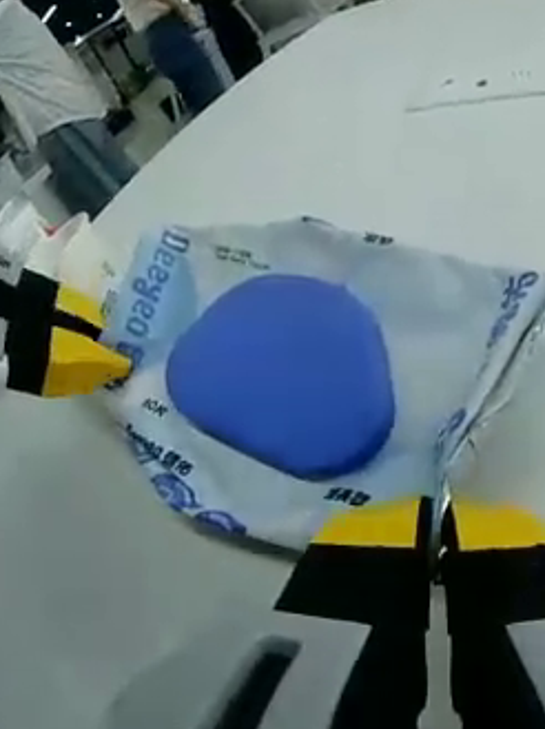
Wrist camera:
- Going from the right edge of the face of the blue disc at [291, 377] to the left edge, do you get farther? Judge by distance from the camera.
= yes
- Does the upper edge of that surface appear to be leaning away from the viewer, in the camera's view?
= yes
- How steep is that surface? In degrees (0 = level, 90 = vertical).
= 9°
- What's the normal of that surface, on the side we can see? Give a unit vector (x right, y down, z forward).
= [-0.52, -0.45, -0.73]
